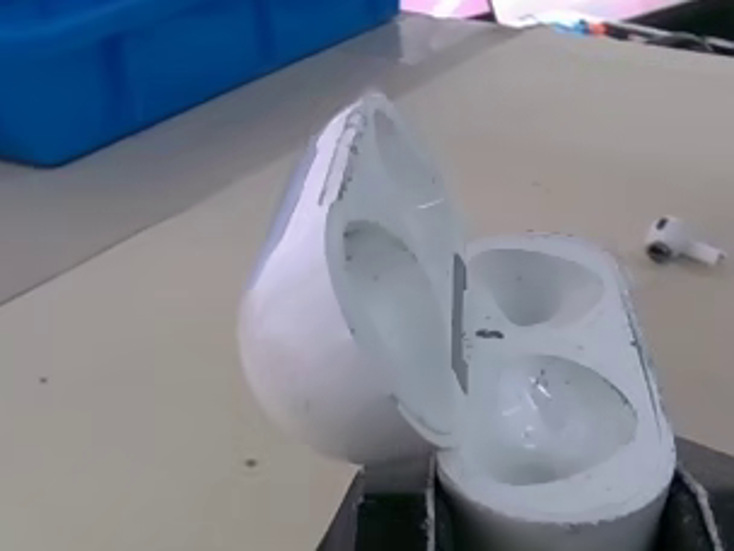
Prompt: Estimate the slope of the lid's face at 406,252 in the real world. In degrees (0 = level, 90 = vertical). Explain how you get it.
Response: Normal (right, down, forward): x=0.84, y=-0.46, z=-0.30
Up: x=-0.02, y=-0.90, z=-0.44
Result: 58 degrees.

